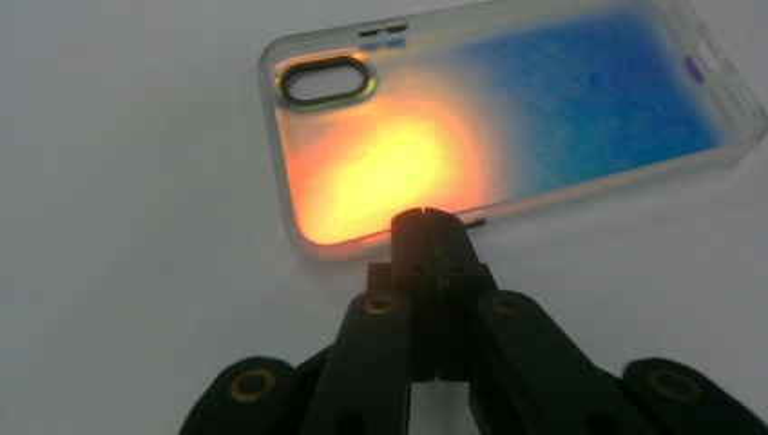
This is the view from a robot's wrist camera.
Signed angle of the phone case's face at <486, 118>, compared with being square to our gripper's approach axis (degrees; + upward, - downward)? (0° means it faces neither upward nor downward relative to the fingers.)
36
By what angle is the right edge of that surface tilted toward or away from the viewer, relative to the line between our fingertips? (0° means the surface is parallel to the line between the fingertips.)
0 deg.
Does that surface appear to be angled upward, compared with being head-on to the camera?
Yes.
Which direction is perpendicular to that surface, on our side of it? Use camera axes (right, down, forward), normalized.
(0.00, -0.32, -0.95)
